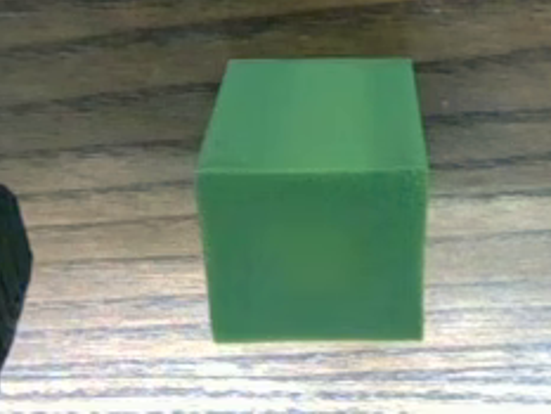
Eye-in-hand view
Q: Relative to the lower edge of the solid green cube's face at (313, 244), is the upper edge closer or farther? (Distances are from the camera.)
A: closer
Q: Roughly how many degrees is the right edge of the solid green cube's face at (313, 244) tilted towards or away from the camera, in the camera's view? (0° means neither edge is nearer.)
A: 4° towards
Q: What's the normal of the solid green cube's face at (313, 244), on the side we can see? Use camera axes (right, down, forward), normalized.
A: [-0.10, 0.59, -0.80]
